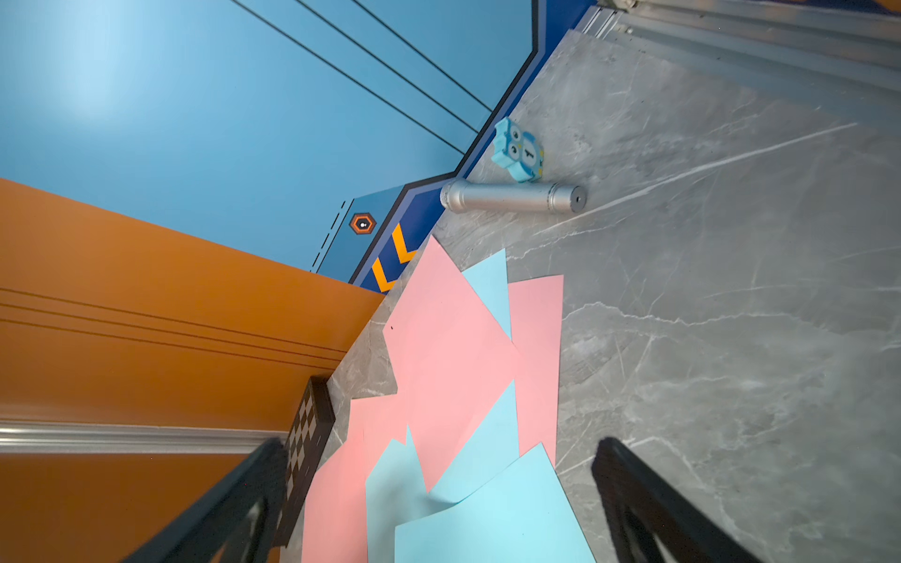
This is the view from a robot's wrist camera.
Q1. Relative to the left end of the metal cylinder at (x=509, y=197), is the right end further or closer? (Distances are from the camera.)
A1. closer

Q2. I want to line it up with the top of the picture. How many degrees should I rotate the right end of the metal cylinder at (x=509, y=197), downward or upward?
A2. turn it 2° up

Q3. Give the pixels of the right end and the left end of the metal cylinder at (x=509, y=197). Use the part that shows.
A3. (x=586, y=200) and (x=439, y=195)

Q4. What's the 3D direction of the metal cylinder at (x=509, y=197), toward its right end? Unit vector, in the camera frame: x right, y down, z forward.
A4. [0.56, 0.22, -0.80]

